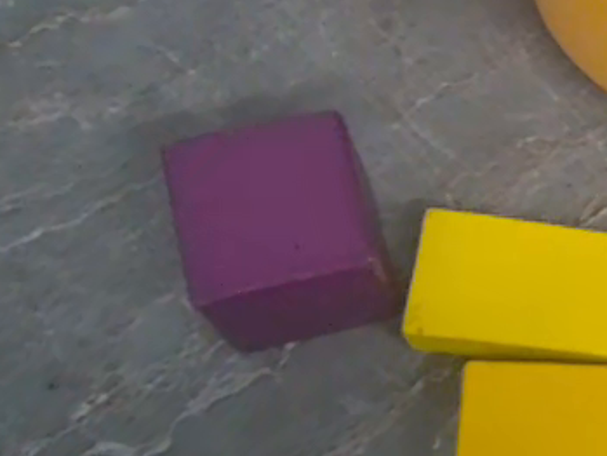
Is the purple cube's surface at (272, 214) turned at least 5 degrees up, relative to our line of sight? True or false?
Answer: True
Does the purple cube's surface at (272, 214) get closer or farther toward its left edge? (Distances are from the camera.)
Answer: Farther
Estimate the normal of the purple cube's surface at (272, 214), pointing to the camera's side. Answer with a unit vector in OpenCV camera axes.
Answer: (-0.23, -0.33, -0.92)
